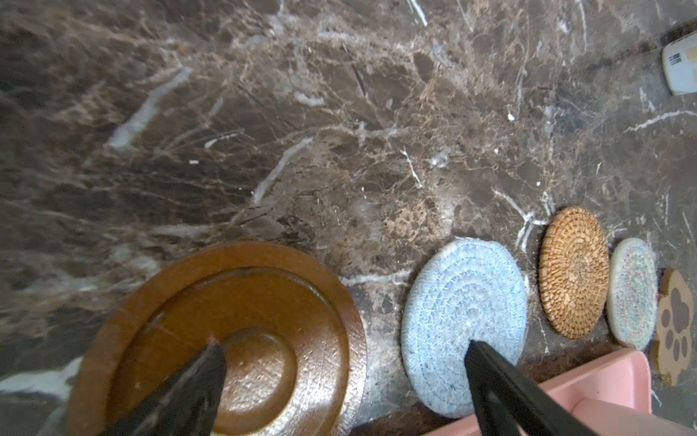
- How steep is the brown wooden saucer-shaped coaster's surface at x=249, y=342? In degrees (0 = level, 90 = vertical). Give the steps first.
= Normal (right, down, forward): (0.38, 0.00, -0.93)
Up: (0.41, -0.01, -0.91)
Result: 2 degrees
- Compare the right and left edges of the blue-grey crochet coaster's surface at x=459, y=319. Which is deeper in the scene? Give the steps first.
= Normal (right, down, forward): (0.41, -0.01, -0.91)
Result: right
